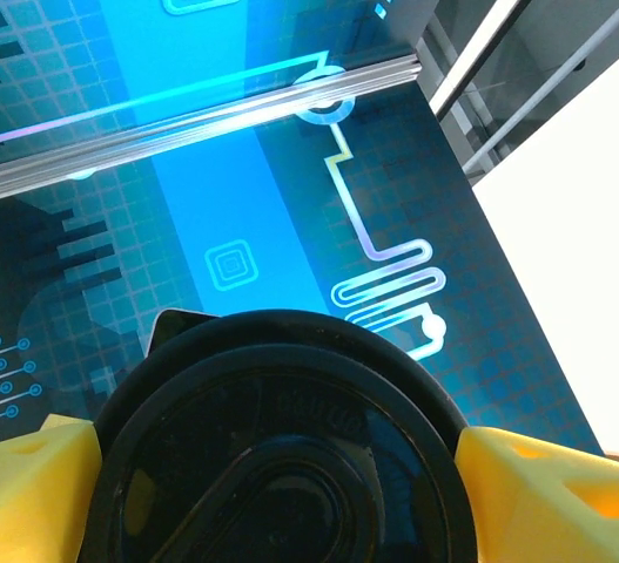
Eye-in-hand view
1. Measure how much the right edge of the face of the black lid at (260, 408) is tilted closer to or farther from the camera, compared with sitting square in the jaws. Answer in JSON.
{"direction": "farther", "degrees": 1}
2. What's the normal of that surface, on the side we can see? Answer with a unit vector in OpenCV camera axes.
x=0.08, y=-0.19, z=-0.98
